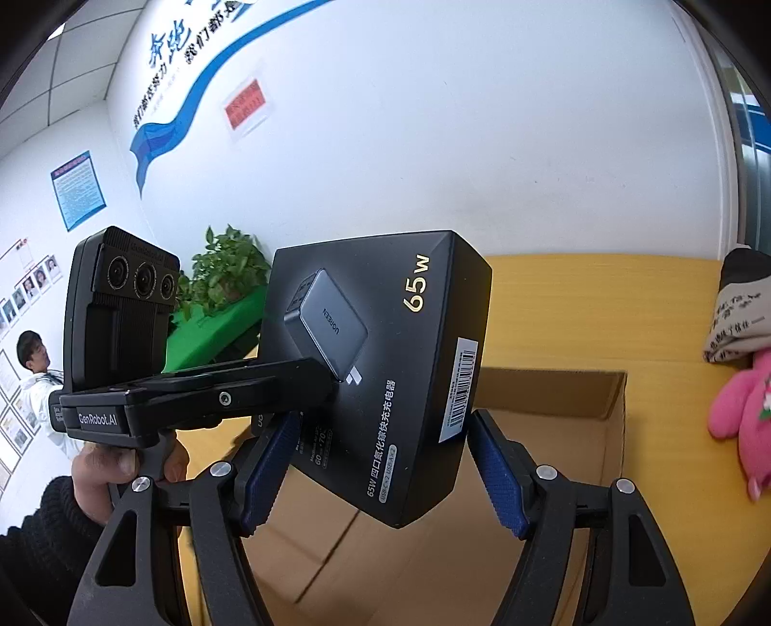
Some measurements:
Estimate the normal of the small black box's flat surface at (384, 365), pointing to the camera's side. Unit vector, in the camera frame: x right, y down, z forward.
(-0.55, -0.14, -0.83)
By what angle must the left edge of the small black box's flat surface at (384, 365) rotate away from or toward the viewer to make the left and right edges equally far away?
Turn it toward the viewer by 33 deg
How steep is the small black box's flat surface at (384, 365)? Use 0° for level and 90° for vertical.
48 deg
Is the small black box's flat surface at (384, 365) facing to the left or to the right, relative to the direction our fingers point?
Left
